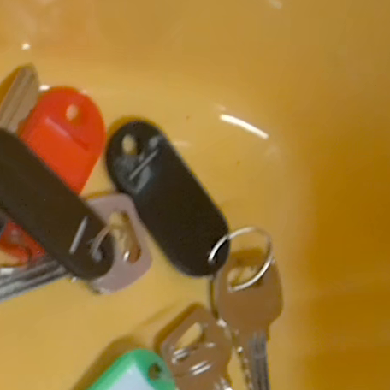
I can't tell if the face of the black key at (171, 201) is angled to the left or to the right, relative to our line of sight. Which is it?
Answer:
to the right
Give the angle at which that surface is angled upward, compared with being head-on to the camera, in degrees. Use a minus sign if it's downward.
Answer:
10
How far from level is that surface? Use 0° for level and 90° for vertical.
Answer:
6°
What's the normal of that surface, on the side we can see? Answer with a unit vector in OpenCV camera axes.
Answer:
x=0.55, y=-0.15, z=-0.82
